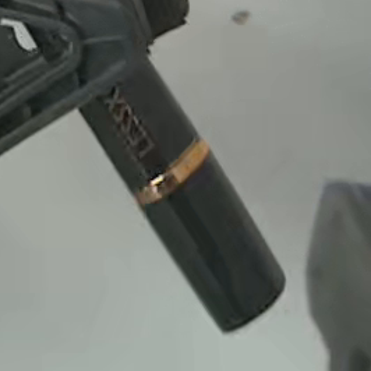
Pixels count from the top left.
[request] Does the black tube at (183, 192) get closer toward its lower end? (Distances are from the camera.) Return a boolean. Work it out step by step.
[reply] Ends: lower (259, 315); upper (116, 82)
Axis, upper to lower (right, down, forward): [0.52, 0.79, 0.33]
Result: false
